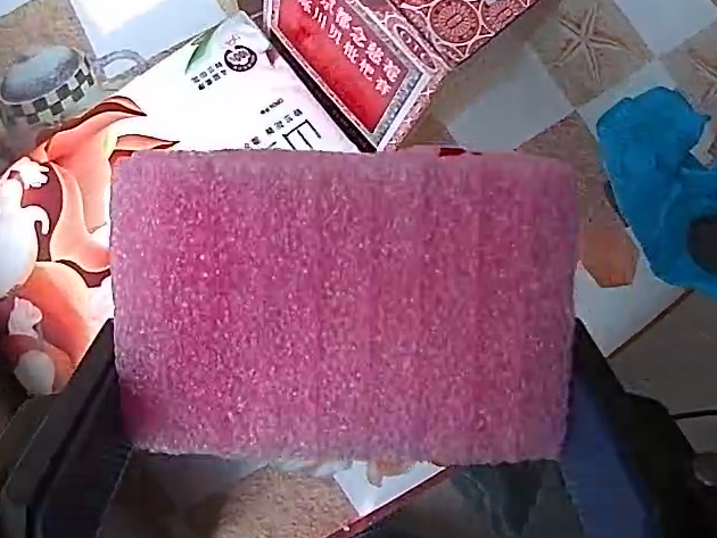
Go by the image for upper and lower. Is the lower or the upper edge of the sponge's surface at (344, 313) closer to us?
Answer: the upper edge
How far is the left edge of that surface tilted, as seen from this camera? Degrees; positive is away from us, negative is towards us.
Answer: 0
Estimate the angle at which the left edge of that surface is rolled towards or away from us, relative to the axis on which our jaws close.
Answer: away from us by 1 degree
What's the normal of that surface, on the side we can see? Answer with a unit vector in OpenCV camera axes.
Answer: (0.03, 0.18, -0.98)
